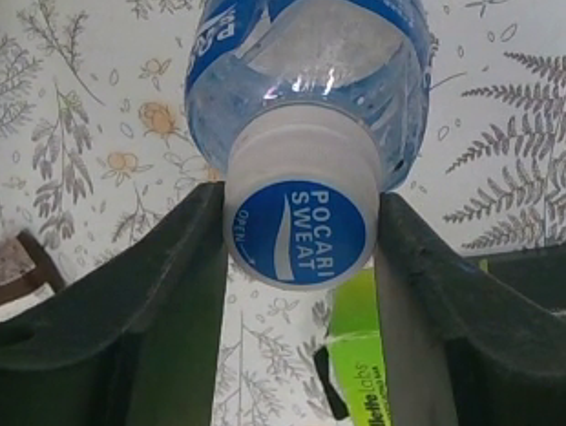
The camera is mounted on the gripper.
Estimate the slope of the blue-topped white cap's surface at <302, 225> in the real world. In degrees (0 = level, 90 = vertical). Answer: 8°
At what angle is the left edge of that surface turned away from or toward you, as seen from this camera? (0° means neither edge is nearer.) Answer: 4° away from me
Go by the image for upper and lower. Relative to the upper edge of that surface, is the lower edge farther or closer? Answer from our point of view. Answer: Farther
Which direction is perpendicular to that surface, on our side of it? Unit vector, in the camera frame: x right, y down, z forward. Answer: x=-0.08, y=0.60, z=-0.79
